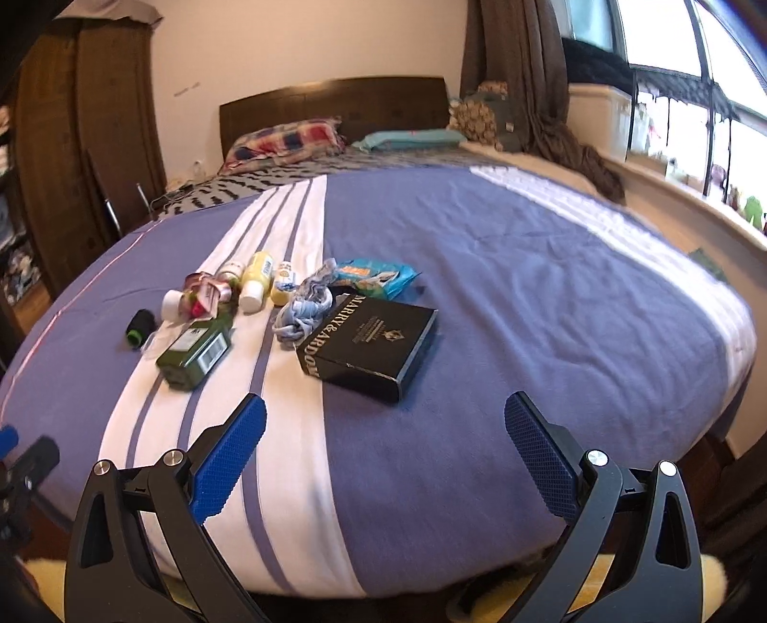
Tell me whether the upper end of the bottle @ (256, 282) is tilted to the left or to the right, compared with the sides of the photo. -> To the right.
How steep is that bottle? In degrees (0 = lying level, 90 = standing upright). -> 14°.
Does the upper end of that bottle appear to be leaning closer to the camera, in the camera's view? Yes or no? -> No.
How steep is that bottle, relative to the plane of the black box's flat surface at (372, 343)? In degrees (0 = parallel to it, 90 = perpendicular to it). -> 14°.
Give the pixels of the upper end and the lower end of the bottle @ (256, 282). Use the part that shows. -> (265, 251) and (248, 314)
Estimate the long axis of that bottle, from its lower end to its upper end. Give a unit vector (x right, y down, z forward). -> x=-0.10, y=-0.77, z=0.64
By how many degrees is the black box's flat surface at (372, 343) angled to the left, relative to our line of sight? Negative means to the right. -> 7
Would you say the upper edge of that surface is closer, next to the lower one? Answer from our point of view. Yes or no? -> No.
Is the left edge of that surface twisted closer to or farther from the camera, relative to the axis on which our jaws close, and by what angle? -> 4° farther from the camera.
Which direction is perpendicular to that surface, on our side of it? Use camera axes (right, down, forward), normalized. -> x=-0.06, y=-0.80, z=-0.59
